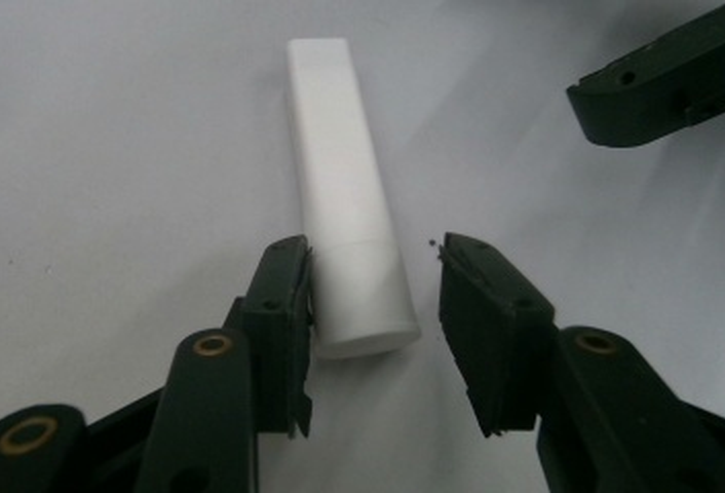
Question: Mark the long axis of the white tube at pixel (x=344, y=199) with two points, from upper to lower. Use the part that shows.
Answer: (x=316, y=35) and (x=370, y=353)

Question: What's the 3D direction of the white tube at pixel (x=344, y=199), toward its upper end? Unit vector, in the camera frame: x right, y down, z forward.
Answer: [-0.16, -0.90, 0.40]

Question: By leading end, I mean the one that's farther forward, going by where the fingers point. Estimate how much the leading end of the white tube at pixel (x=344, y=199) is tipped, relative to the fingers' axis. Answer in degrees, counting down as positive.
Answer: -48

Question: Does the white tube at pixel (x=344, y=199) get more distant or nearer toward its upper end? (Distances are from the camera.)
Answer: more distant

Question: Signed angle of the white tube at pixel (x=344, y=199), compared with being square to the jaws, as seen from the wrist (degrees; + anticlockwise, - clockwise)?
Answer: 10

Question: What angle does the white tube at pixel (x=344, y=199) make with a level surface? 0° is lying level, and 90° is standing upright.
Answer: 2 degrees

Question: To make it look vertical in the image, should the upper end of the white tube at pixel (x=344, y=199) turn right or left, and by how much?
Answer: turn it 10 degrees right

